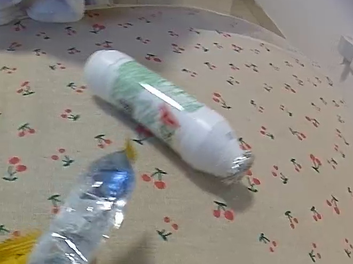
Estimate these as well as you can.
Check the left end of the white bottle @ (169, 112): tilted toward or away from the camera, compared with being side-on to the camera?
Away from the camera.
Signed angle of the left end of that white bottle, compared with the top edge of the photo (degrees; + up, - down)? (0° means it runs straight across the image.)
38
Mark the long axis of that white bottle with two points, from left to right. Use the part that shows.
(88, 58) and (241, 178)
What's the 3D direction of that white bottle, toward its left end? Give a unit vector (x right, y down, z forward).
x=-0.73, y=-0.59, z=0.33
